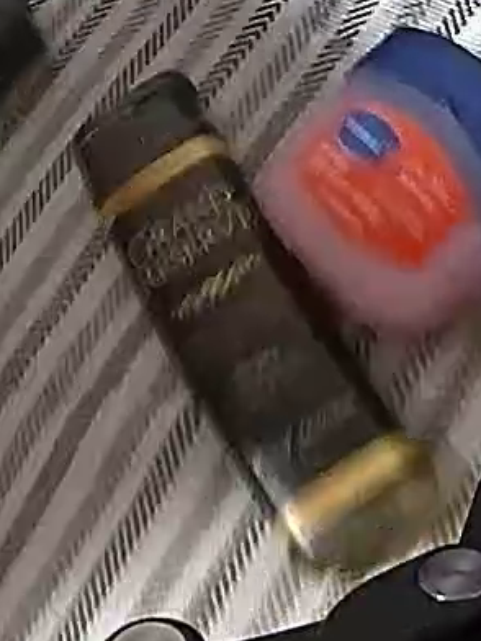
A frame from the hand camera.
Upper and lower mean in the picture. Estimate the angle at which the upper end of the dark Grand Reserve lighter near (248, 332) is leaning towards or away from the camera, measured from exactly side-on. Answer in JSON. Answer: {"direction": "away", "degrees": 28}
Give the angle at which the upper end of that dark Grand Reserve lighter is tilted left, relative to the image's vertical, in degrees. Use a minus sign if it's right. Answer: 31
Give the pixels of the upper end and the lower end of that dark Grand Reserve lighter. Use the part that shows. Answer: (122, 95) and (395, 557)
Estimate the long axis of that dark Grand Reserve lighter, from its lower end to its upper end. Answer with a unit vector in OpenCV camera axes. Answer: x=-0.46, y=-0.77, z=0.45
